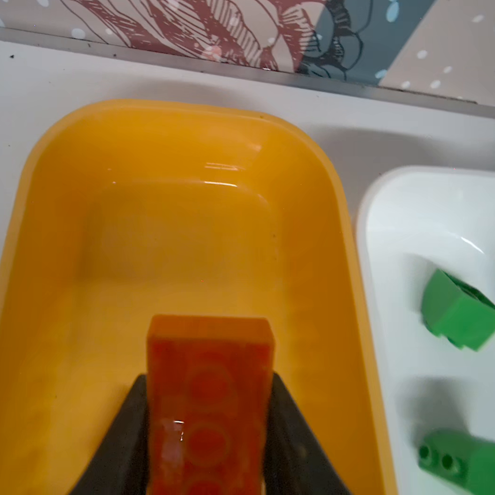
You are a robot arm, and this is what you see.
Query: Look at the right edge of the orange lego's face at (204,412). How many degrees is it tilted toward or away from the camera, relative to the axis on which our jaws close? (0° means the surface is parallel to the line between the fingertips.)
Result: 0°
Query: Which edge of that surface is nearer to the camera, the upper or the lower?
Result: upper
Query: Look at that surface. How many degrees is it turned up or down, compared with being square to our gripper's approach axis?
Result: up by 24°
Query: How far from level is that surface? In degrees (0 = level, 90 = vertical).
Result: 25°
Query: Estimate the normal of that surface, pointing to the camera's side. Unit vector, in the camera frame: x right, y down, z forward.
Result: x=0.15, y=0.17, z=-0.97
